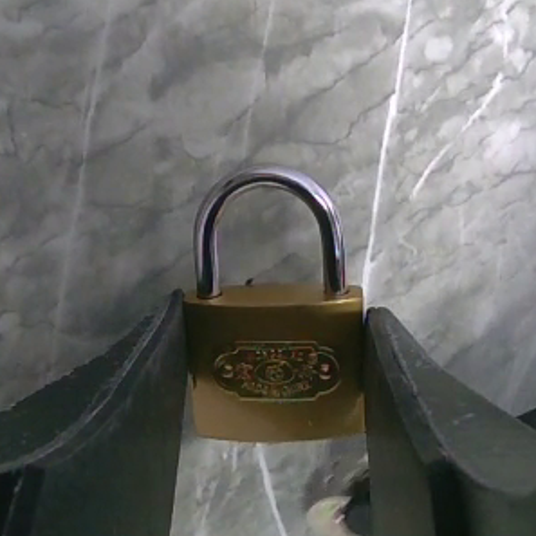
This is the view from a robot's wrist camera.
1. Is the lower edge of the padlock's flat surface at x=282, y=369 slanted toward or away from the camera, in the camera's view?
Away from the camera.
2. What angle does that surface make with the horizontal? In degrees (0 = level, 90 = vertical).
36°.
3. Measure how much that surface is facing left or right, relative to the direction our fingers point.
1° right.
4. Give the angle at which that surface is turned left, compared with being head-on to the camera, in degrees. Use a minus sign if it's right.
2
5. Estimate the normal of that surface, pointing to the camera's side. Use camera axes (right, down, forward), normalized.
[-0.05, 0.37, -0.93]
